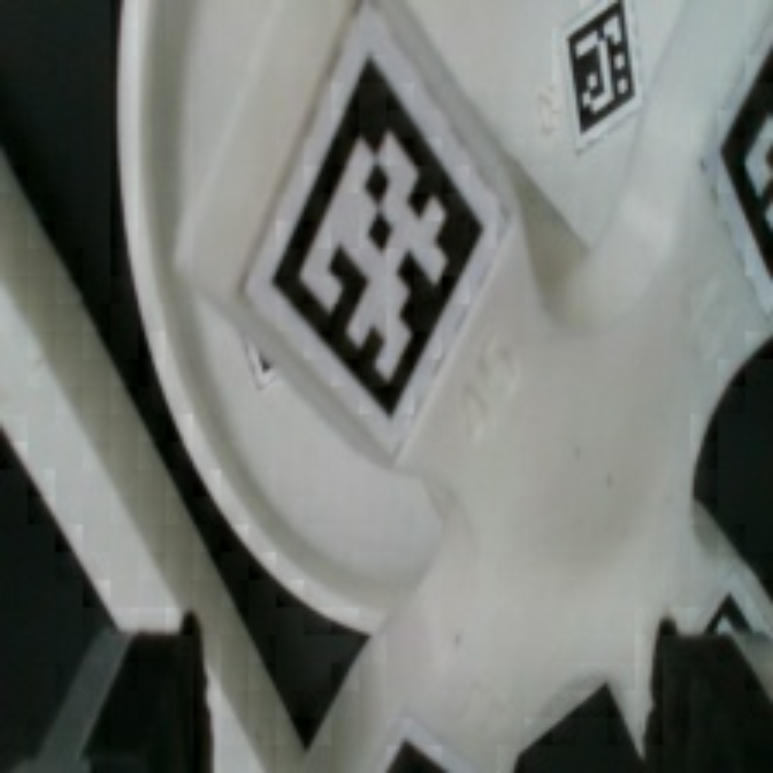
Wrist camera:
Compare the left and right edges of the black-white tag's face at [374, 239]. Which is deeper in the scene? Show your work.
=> Normal (right, down, forward): (0.22, 0.46, -0.86)
Result: right
